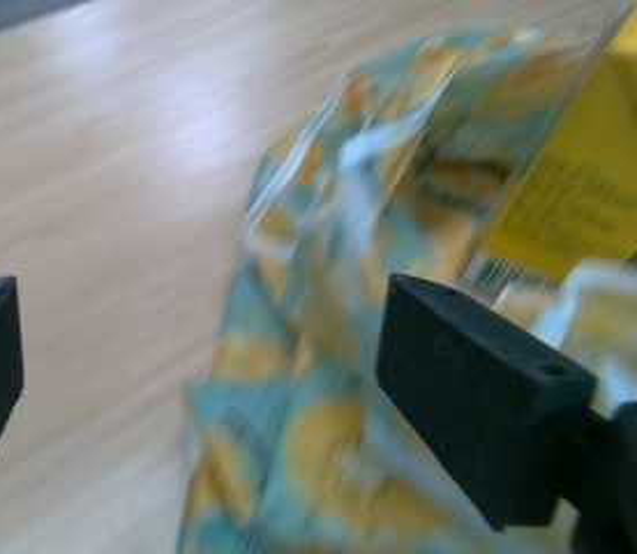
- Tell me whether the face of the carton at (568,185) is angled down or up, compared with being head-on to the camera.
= down
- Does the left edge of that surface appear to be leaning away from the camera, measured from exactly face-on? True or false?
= true
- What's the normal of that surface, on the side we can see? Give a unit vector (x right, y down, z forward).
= x=-0.44, y=0.63, z=-0.64
